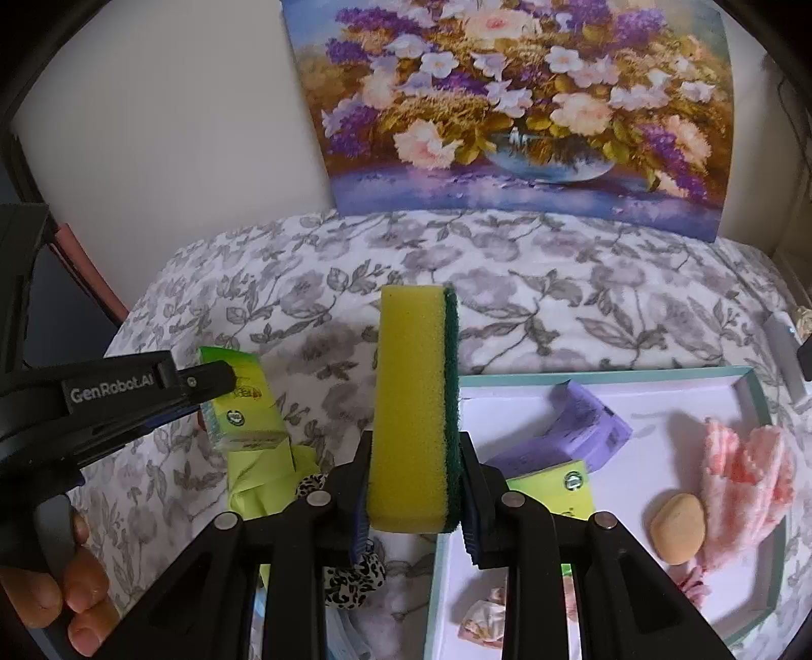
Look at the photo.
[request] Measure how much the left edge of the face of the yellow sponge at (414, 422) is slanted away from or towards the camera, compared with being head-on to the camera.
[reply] 1° away
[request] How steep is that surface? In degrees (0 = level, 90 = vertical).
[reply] 17°
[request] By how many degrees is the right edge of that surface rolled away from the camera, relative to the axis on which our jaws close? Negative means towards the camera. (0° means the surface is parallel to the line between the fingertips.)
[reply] -2
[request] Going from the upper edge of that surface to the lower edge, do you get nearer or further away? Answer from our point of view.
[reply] Nearer
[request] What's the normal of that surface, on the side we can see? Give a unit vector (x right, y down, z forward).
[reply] [-0.05, -0.42, -0.90]
